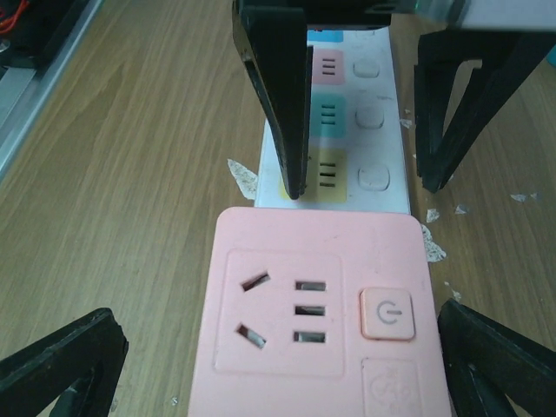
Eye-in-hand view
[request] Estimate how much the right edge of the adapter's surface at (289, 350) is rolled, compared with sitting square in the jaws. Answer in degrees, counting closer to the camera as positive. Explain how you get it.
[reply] Normal (right, down, forward): x=-0.02, y=-0.49, z=-0.87
Line between the fingertips: x=1.00, y=-0.01, z=-0.01
Result: 1
